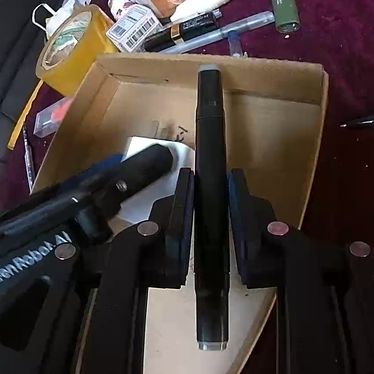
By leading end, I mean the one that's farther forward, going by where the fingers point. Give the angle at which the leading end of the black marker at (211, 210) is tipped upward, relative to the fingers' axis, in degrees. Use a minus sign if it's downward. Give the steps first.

Ends: upper (209, 66); lower (212, 350)
Axis, lower to upper (right, down, forward): x=0.03, y=-0.96, z=0.28
Fingers: x=0.07, y=-0.53, z=0.84
Result: 41

